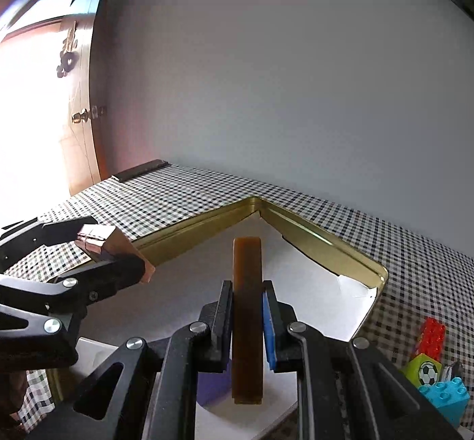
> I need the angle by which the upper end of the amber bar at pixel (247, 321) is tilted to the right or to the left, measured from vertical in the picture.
0 deg
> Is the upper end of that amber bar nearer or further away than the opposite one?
Further away
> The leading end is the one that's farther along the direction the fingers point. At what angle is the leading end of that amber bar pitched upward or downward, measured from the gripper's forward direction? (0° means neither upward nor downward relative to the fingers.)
43 deg up
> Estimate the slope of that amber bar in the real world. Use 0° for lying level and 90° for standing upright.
23 deg
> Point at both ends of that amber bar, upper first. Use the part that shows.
(247, 237) and (247, 404)
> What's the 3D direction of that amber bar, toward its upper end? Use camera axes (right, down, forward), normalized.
x=0.03, y=-0.81, z=0.58
